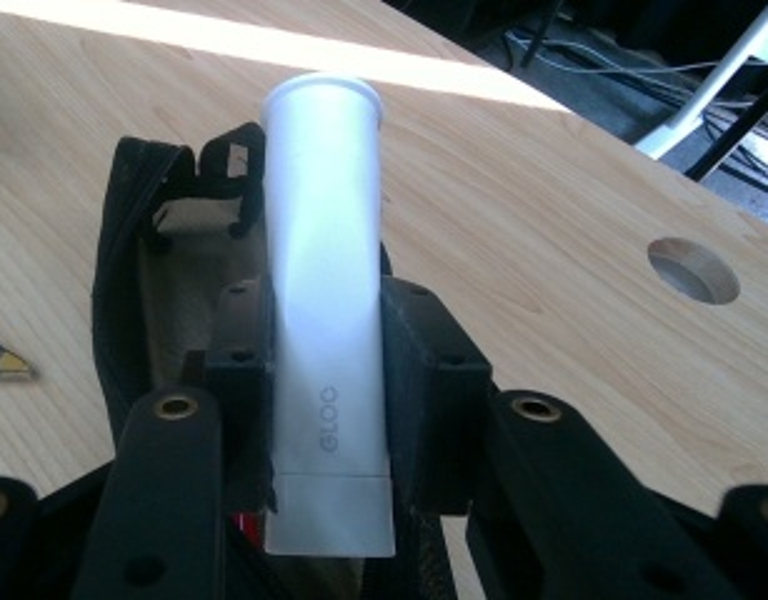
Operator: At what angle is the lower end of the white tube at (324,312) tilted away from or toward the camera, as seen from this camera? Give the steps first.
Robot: Ends: lower (328,555); upper (320,75)
Axis, upper to lower (right, down, forward): x=0.05, y=0.95, z=-0.31
Result: toward the camera by 20 deg
